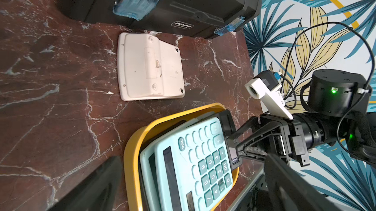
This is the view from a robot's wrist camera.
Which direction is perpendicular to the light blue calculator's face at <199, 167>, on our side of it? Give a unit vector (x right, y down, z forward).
x=0.63, y=-0.11, z=-0.77

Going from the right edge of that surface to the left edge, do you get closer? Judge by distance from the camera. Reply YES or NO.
YES

